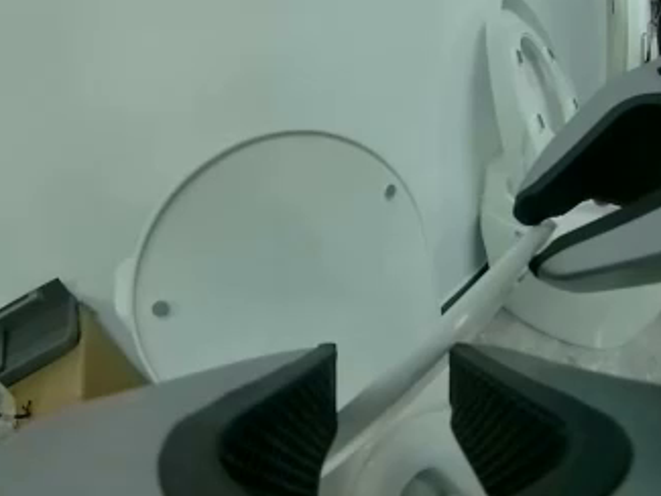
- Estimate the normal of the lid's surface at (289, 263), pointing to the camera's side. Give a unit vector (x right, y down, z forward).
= x=0.51, y=0.28, z=-0.81
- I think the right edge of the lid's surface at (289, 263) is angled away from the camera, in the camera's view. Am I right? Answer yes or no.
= Yes.
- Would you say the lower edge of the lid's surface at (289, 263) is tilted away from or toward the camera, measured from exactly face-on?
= Away.
